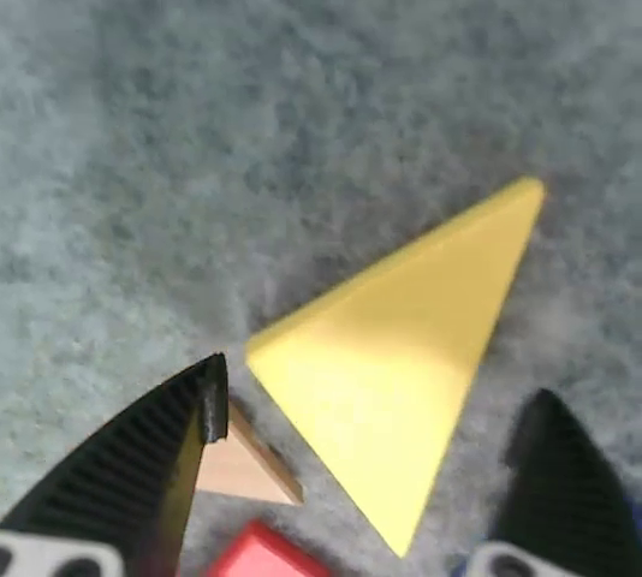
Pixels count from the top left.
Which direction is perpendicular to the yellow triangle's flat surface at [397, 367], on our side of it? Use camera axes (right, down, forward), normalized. x=-0.04, y=0.37, z=-0.93
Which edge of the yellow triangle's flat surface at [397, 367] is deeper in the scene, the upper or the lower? The lower edge.
